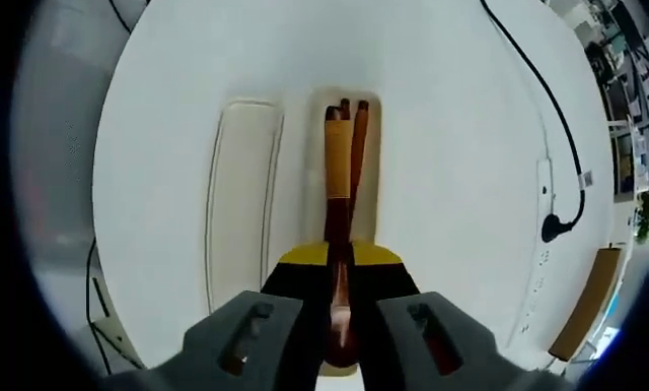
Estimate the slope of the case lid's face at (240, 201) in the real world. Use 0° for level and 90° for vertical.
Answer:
0°.
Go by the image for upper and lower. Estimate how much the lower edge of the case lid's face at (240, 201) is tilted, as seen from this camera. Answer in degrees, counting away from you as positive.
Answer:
3
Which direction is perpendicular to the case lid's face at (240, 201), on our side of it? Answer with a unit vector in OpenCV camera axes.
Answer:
[0.00, 0.02, -1.00]
